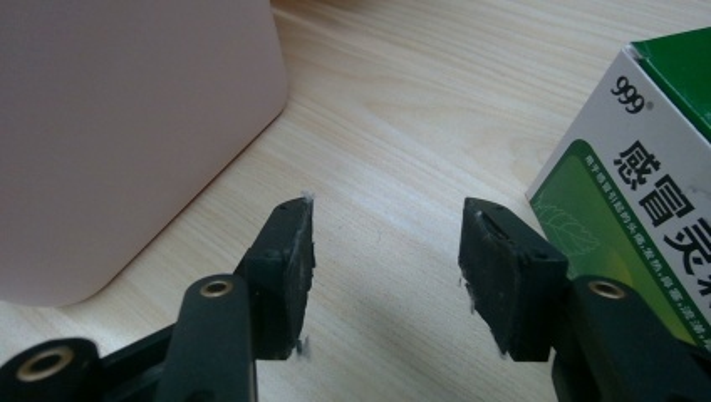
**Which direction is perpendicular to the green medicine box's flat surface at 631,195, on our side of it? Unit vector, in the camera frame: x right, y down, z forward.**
(-0.98, 0.17, -0.07)

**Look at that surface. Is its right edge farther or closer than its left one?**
closer

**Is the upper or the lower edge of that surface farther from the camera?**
lower

